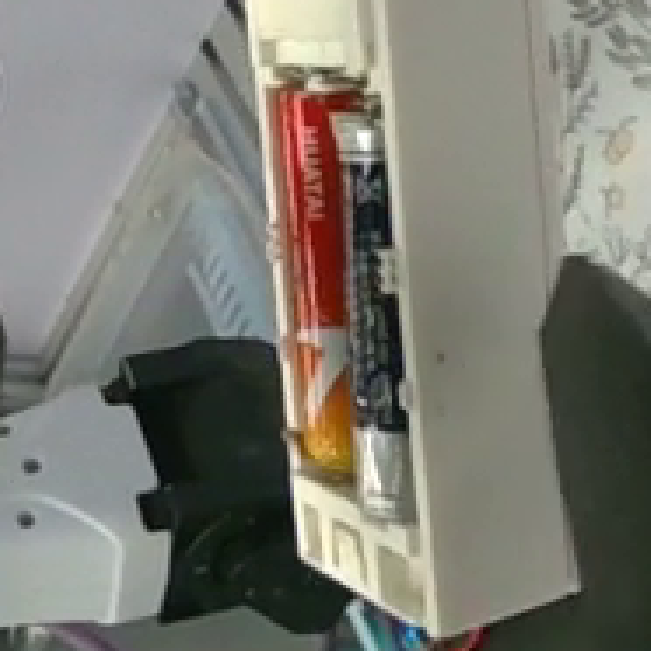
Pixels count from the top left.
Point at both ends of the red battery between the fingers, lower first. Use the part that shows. column 324, row 478 and column 308, row 83
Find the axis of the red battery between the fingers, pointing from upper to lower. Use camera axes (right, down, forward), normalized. [0.04, 0.97, 0.24]
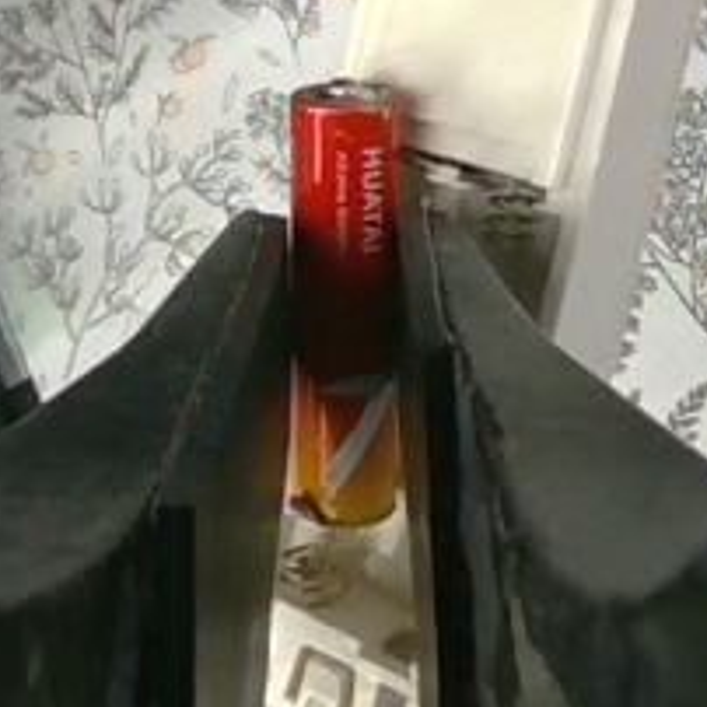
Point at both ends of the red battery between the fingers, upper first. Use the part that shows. column 346, row 82 and column 346, row 526
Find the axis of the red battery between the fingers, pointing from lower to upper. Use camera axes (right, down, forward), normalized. [0.00, -0.91, -0.42]
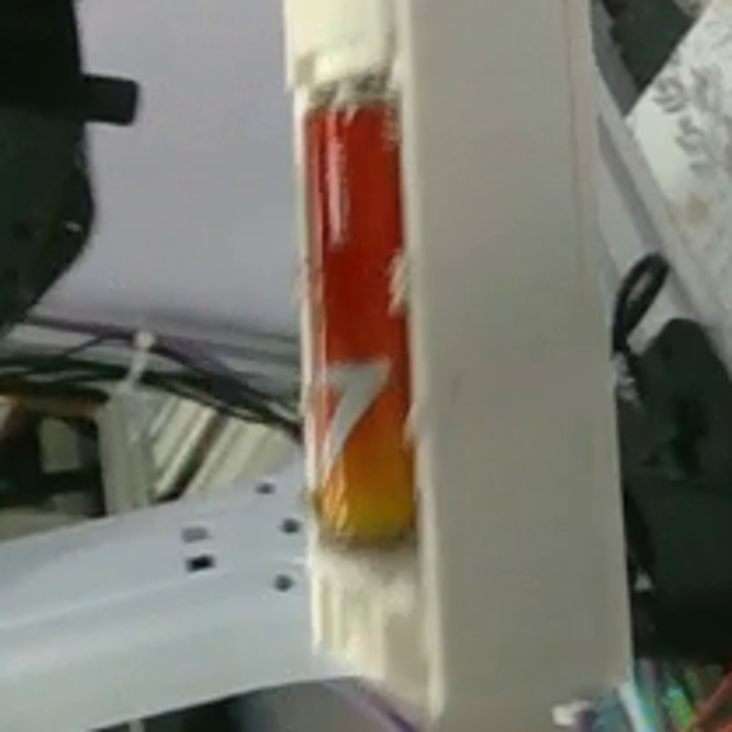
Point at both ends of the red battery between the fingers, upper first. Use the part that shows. column 345, row 85 and column 369, row 546
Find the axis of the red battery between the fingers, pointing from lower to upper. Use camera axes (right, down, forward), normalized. [-0.05, -1.00, -0.01]
